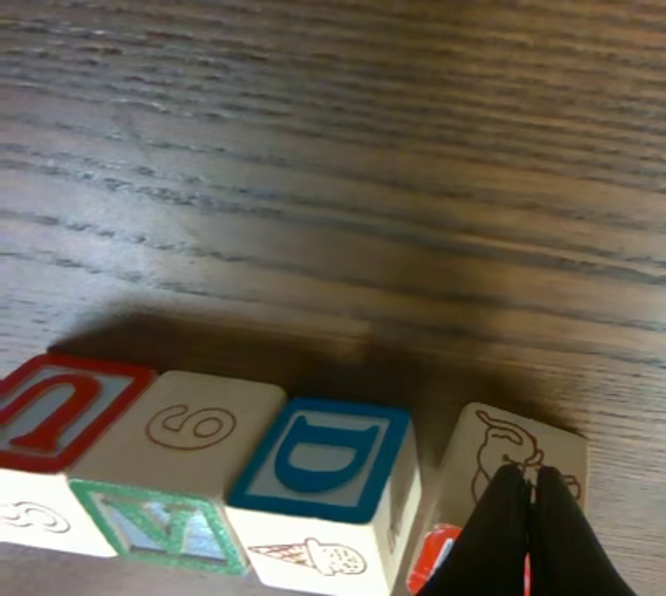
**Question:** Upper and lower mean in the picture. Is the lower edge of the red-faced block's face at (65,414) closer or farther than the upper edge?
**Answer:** closer

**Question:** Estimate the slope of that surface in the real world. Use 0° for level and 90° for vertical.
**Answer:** 89 deg

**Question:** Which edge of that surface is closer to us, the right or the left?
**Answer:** right

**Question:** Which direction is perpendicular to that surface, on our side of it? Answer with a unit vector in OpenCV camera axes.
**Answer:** (-0.12, -0.81, -0.58)

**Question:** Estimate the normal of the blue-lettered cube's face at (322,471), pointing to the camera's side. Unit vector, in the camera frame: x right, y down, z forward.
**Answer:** (-0.12, -0.79, -0.61)

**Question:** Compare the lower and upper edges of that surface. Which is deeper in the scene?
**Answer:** upper

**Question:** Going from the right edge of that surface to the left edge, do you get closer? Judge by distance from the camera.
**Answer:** no

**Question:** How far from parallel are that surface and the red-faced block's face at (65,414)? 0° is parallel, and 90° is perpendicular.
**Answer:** 2 deg

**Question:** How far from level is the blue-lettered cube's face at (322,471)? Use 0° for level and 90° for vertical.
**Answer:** 88 deg

